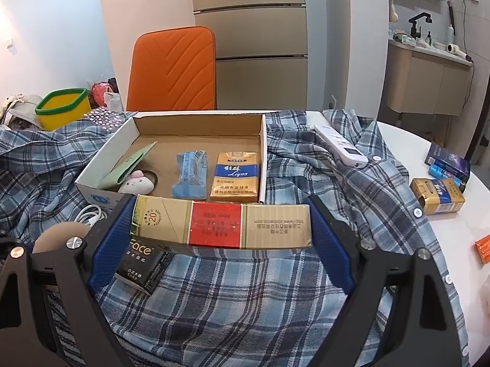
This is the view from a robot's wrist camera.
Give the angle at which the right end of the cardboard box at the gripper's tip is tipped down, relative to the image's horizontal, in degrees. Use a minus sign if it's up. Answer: 3
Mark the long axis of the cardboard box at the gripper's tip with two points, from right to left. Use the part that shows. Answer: 312,227 and 132,217
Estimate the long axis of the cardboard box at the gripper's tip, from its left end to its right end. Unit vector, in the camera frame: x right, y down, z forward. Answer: (1.00, 0.03, 0.04)
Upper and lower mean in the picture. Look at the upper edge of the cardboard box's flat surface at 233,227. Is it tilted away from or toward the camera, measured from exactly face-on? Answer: away
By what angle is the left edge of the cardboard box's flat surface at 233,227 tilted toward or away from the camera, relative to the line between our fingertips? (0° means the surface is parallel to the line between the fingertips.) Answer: 1 degree away
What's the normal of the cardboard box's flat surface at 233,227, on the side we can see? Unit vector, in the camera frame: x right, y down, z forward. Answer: (0.08, -0.47, -0.88)
